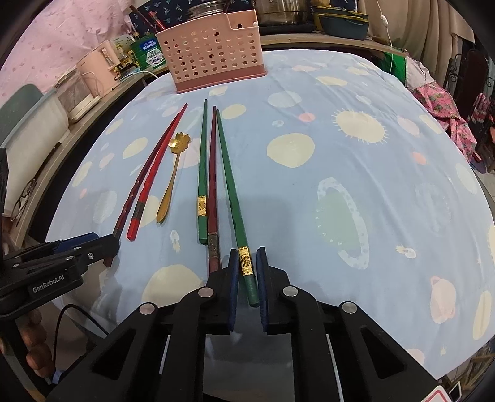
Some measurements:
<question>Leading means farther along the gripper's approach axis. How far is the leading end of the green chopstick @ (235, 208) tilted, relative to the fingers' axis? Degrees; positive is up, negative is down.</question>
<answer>39</answer>
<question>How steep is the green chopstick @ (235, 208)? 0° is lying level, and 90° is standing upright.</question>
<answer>2°.</answer>
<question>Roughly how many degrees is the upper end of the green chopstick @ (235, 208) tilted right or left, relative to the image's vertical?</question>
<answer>11° left.</answer>
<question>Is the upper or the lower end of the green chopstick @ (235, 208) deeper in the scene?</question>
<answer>The upper end.</answer>
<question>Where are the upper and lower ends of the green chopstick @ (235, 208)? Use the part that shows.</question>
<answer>(217, 109) and (255, 306)</answer>
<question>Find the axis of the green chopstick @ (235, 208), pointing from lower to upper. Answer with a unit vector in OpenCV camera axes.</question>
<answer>x=-0.19, y=-0.78, z=0.60</answer>
